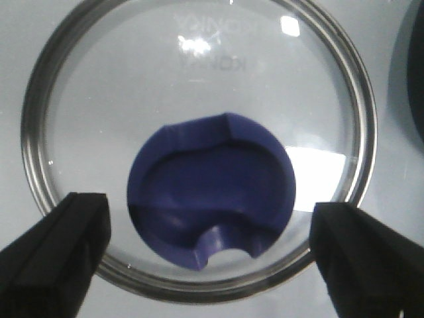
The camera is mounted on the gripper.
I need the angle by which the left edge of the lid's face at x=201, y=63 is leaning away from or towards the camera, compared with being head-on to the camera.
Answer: Towards by 2 deg.
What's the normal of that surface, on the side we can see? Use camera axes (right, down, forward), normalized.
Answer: (0.07, 0.31, -0.95)
